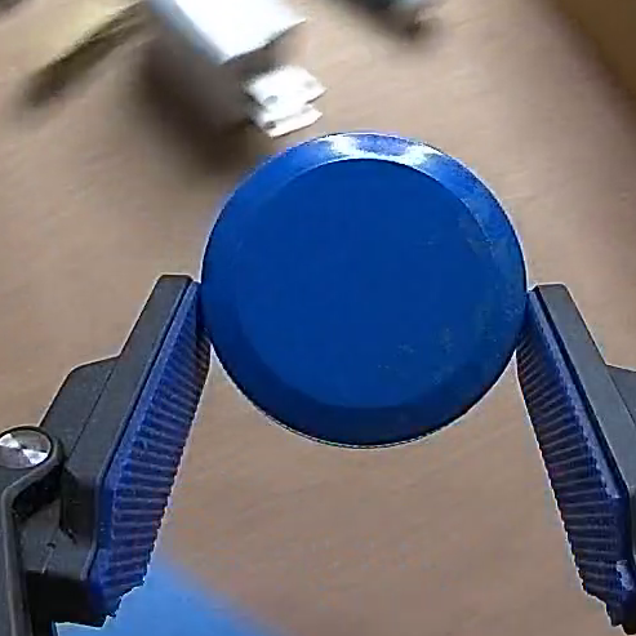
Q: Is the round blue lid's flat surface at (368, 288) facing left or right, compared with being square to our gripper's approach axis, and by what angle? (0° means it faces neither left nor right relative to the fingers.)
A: 2 deg right
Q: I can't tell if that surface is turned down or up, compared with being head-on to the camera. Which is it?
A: Up
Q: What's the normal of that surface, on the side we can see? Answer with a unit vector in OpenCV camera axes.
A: (-0.02, -0.12, -0.99)
